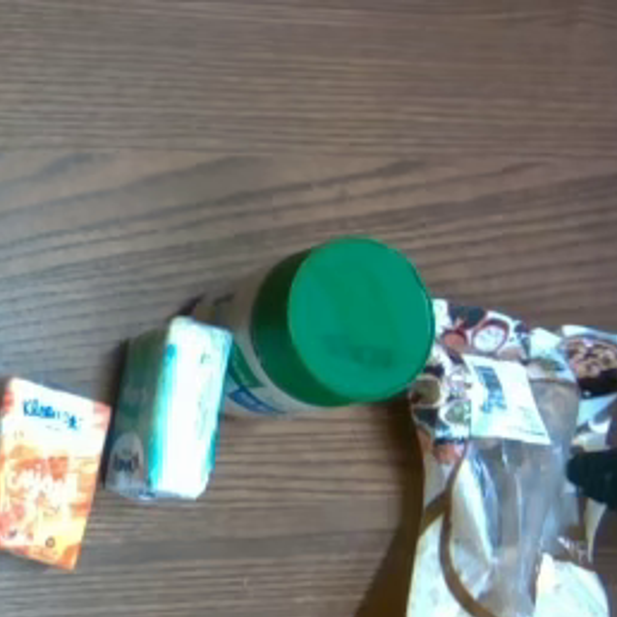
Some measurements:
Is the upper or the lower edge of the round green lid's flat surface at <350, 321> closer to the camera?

The lower edge

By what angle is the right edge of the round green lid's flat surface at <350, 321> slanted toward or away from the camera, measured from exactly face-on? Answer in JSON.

{"direction": "away", "degrees": 40}

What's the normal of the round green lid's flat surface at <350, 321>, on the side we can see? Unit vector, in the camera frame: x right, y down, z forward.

x=0.60, y=-0.20, z=-0.78

